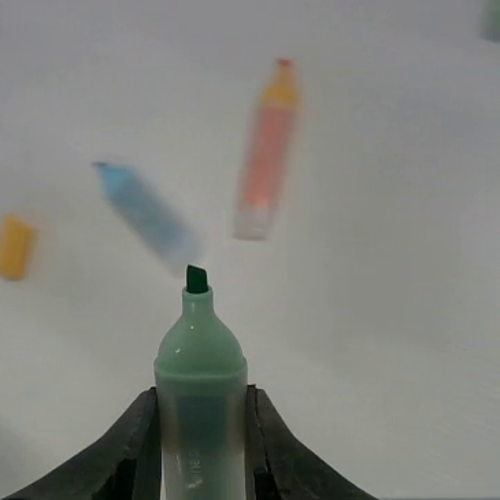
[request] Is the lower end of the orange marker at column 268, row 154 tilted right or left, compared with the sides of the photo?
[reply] Left
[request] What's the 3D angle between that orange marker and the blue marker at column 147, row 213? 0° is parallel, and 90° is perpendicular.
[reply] 57°
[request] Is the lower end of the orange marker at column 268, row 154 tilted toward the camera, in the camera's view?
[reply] Yes
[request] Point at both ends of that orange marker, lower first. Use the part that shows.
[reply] column 248, row 239 and column 289, row 60
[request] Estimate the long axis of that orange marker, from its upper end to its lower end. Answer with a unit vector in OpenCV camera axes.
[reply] (-0.22, 0.97, -0.12)
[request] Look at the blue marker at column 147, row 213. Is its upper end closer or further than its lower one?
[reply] Further
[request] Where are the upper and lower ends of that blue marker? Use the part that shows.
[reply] column 99, row 161 and column 192, row 263
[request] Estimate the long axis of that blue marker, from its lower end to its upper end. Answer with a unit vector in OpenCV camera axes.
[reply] (-0.65, -0.66, 0.38)
